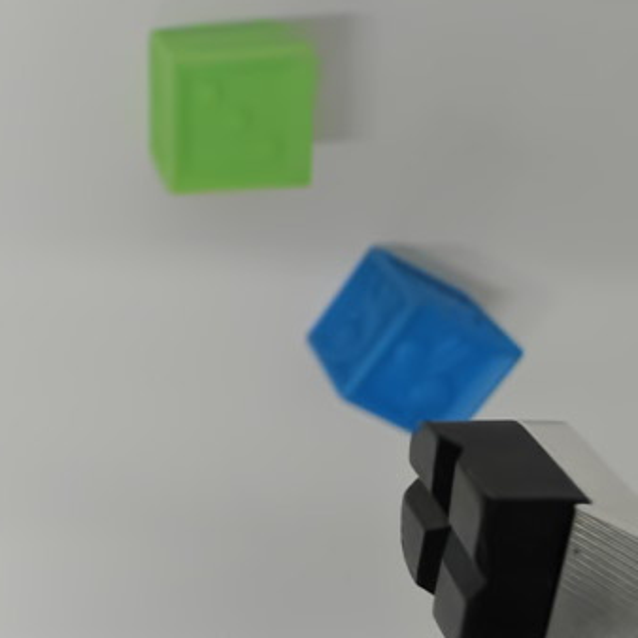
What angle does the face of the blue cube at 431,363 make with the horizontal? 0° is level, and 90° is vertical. 2 deg
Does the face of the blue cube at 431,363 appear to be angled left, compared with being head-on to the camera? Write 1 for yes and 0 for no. 0
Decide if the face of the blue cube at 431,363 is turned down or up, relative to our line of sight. down
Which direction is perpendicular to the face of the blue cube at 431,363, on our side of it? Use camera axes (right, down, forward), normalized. (0.29, 0.42, -0.86)
